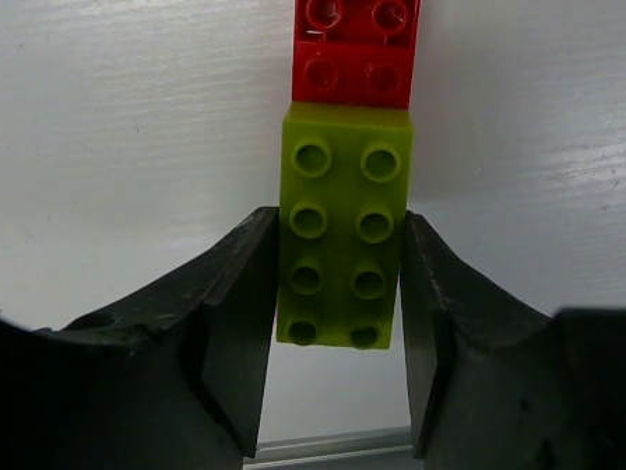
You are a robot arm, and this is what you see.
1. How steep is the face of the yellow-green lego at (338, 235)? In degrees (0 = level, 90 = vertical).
3 degrees
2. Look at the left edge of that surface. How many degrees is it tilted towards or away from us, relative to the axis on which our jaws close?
away from us by 1 degree
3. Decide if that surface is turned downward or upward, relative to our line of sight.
downward
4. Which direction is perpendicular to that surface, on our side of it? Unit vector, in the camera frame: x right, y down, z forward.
[-0.11, 0.43, -0.90]
